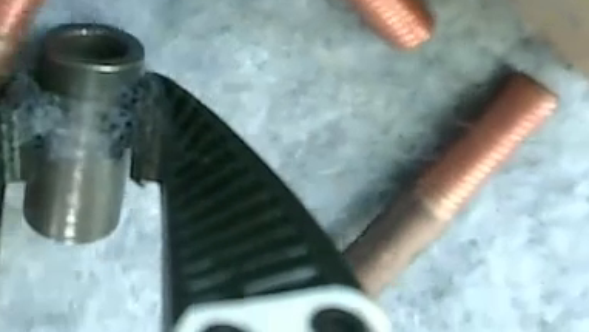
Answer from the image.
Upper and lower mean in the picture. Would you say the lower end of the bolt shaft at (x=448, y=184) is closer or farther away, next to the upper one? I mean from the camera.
Farther away.
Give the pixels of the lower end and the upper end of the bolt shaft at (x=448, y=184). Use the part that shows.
(x=356, y=279) and (x=542, y=86)
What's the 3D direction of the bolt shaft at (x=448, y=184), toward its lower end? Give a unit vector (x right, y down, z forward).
(-0.61, 0.70, 0.38)
